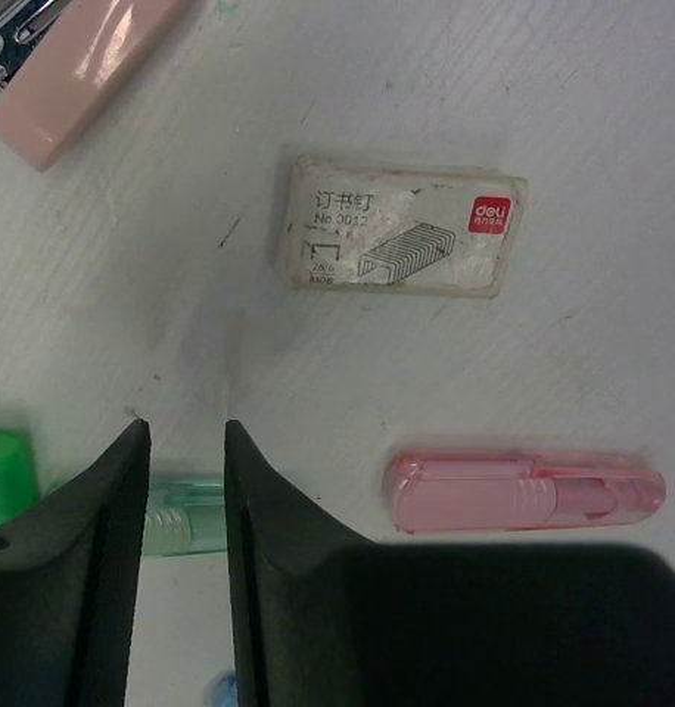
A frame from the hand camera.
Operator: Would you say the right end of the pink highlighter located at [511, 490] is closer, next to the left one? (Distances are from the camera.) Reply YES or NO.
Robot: NO
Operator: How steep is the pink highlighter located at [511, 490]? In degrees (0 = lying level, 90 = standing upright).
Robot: 1°
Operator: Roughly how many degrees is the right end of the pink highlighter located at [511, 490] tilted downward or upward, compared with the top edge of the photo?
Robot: 1° downward
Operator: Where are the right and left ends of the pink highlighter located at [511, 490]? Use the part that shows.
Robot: [667, 492] and [382, 489]
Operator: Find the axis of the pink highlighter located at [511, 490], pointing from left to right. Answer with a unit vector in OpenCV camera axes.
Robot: x=0.98, y=0.02, z=0.22
